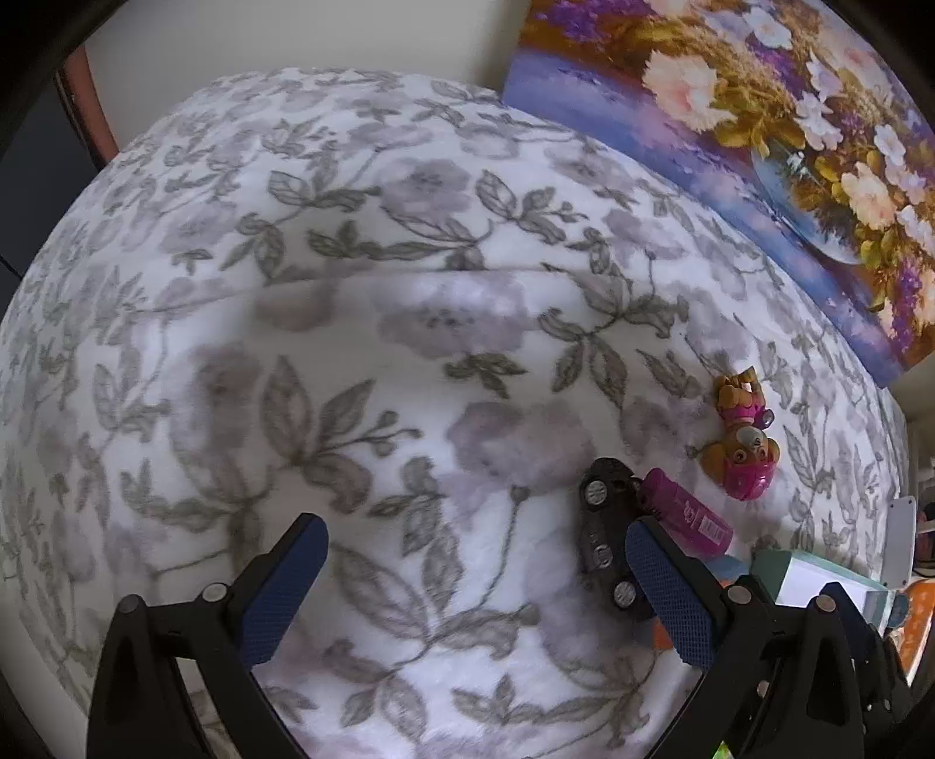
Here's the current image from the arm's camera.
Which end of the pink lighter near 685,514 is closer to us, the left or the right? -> the left end
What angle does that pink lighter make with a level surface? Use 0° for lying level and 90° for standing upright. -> 14 degrees
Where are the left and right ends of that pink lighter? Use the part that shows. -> 643,478 and 725,551
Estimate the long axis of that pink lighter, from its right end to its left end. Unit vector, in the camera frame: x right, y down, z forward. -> (-0.80, -0.58, -0.13)
